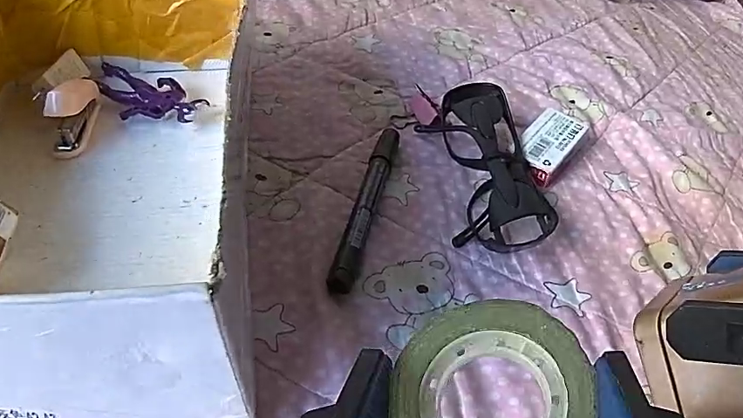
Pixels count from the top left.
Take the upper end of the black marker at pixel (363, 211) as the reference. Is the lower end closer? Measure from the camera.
Yes
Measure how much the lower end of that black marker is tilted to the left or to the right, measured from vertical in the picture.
Left by 20 degrees
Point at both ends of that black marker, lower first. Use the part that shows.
(335, 294) and (394, 128)
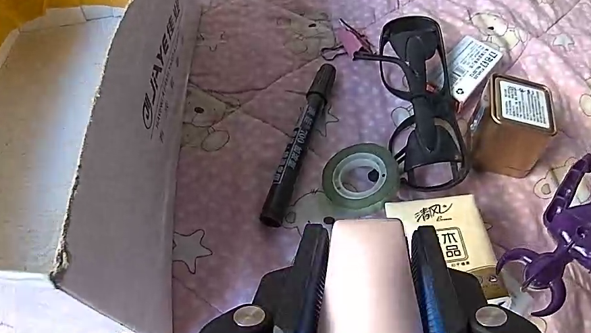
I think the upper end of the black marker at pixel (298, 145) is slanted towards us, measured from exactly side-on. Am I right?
No
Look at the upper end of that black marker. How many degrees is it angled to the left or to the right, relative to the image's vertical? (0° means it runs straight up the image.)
Right by 22 degrees
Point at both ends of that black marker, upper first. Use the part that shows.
(331, 65) and (267, 226)
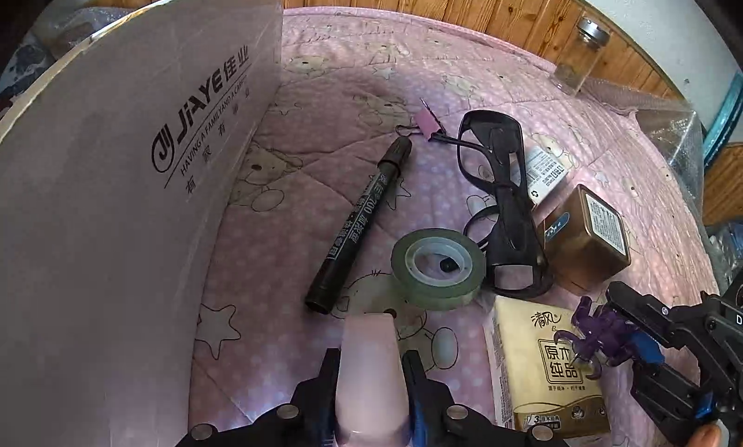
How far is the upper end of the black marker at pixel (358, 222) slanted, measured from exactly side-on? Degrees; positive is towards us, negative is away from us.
-39
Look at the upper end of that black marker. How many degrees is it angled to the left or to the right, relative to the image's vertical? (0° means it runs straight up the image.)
Right by 28 degrees
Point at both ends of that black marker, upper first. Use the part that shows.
(406, 137) and (313, 310)
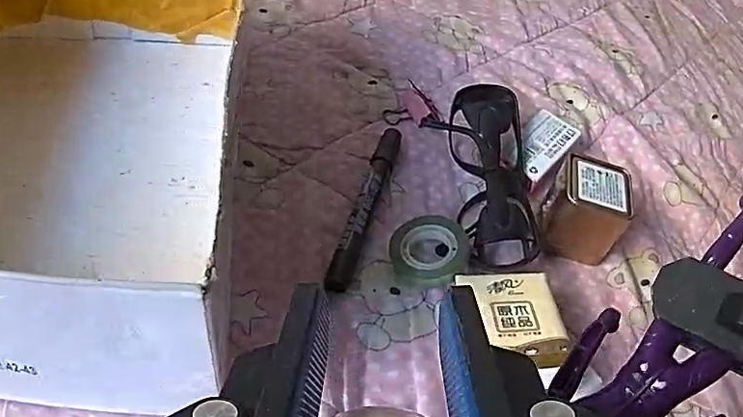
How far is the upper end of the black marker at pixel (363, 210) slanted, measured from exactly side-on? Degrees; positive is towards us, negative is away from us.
-40
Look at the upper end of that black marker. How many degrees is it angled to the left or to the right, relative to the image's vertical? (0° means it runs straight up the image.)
Right by 21 degrees
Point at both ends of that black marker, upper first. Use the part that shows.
(395, 128) and (331, 292)
